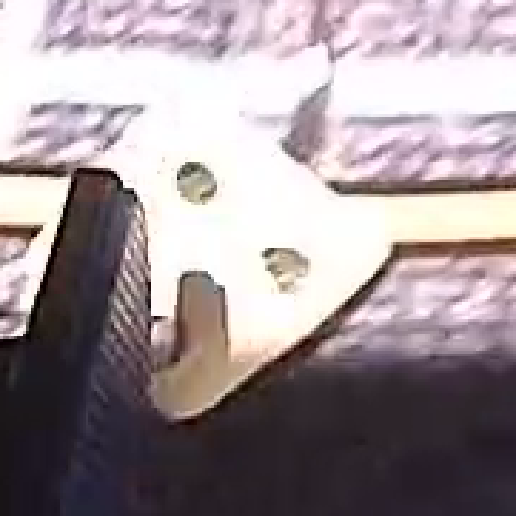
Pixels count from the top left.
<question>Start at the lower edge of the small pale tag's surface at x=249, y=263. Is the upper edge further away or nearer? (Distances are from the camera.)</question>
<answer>Further away.</answer>
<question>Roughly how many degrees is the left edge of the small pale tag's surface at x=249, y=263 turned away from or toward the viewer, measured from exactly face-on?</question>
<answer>11 deg away from the viewer.</answer>
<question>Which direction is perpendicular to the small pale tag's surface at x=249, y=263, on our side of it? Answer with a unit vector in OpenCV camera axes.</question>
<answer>x=-0.18, y=-0.15, z=-0.97</answer>
